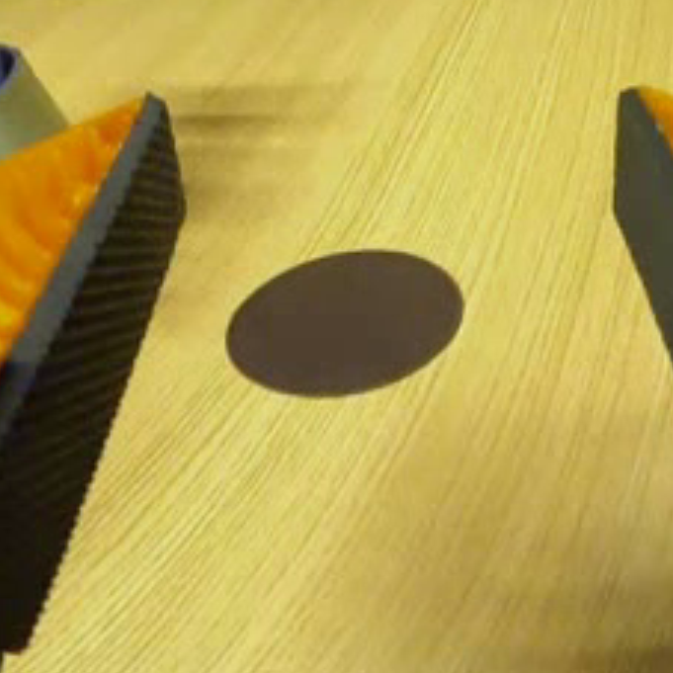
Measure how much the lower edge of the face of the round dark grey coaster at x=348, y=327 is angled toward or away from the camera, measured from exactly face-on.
toward the camera by 41 degrees

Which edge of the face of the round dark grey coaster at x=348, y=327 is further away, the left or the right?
the left edge

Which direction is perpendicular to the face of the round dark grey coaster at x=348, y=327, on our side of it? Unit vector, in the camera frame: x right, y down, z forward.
[-0.34, -0.61, -0.72]

